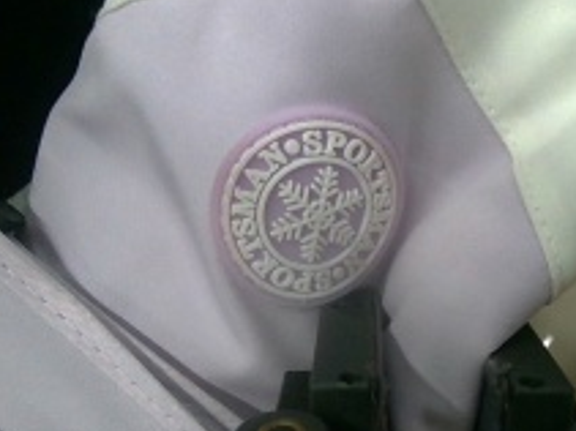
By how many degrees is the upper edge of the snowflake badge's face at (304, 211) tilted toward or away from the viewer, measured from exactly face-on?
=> 16 deg toward
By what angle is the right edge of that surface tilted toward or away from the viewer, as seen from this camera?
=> 6 deg away
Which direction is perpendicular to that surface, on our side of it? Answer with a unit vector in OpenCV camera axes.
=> [0.08, 0.28, -0.96]
